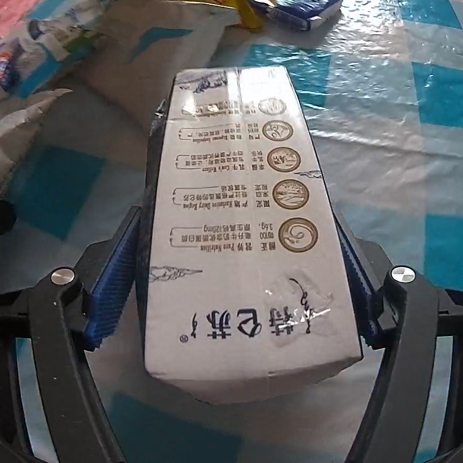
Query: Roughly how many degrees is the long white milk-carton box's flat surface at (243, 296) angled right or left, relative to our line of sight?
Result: Left by 2°.
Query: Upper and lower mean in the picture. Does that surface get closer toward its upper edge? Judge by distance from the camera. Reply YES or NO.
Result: NO
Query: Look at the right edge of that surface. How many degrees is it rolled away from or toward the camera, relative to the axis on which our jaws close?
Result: Toward the camera by 3°.
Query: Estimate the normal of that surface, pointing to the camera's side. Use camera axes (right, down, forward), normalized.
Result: (-0.06, -0.50, -0.86)
